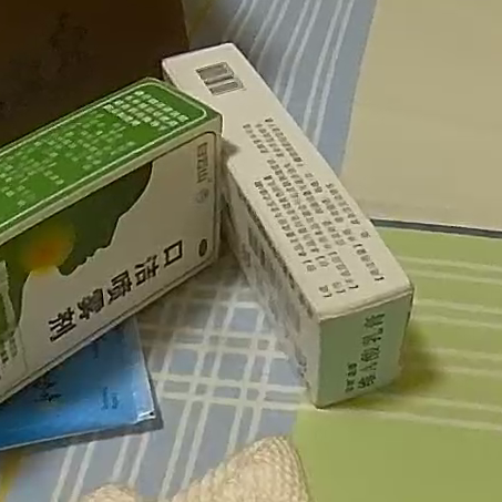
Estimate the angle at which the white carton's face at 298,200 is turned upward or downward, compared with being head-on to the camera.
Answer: 47° up.
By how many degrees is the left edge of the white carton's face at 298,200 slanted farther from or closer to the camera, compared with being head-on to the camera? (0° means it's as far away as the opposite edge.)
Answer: 3° farther.
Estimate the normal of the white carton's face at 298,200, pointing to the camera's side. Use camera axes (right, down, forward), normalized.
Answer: [-0.08, -0.69, -0.72]
